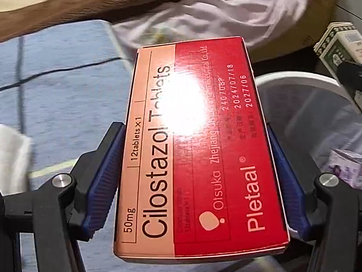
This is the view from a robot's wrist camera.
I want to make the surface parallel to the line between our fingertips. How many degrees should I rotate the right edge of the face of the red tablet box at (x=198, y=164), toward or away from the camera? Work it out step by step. Normal (right, down, forward): (-0.14, -0.50, -0.86)
Line between the fingertips: (1.00, 0.01, -0.04)
Result: turn it away from the camera by 6°
